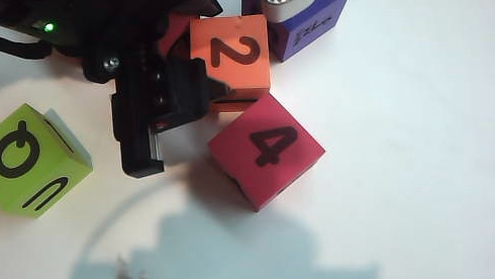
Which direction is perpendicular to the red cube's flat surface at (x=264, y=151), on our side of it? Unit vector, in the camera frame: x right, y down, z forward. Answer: (0.05, -0.23, -0.97)
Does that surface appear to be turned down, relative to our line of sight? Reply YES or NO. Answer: NO
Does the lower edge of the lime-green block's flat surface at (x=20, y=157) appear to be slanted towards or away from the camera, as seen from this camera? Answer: Towards
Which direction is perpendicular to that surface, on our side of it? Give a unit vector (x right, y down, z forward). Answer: (0.05, -0.23, -0.97)
